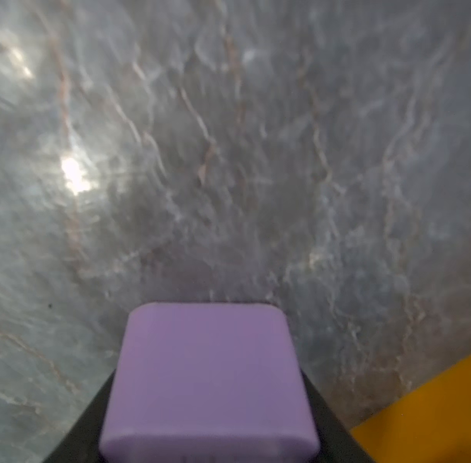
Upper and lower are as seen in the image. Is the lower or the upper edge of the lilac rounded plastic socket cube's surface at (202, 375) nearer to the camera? The lower edge
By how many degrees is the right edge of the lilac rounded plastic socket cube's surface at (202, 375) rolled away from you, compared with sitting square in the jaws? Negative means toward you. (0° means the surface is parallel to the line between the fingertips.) 1
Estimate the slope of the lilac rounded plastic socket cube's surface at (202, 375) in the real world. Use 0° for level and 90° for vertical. 79 degrees
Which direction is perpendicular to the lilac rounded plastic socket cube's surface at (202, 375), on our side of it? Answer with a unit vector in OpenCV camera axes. x=0.12, y=-0.69, z=-0.71
